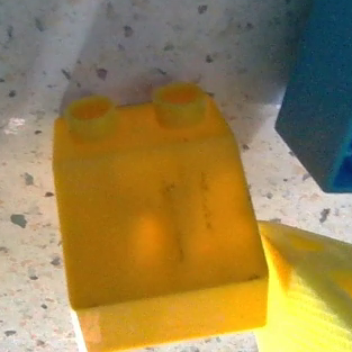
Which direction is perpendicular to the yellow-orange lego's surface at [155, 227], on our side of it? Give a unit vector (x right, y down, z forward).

x=0.10, y=-0.12, z=-0.99

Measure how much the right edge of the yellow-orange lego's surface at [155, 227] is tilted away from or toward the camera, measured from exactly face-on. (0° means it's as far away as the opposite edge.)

3° away

